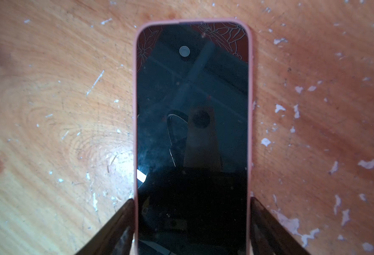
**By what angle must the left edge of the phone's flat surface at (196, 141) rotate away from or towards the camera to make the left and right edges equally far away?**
Turn it towards the camera by 2°.

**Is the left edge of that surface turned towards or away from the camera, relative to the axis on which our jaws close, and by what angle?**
Away by 3°.

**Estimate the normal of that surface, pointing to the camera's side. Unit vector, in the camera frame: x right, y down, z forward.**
(-0.10, 0.01, -0.99)

